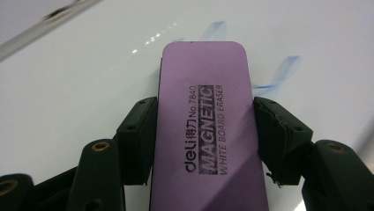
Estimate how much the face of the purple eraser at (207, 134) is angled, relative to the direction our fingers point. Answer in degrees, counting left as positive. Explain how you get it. Normal (right, down, forward): (-0.01, -0.41, -0.91)
Fingers: (0.00, -0.30, 0.95)
Result: 1
